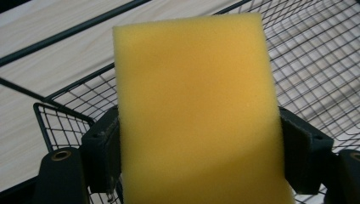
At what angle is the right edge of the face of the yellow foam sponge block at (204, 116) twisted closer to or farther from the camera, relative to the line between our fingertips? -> 2 degrees farther from the camera
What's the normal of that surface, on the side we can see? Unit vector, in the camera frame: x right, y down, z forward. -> (0.04, -0.09, -1.00)
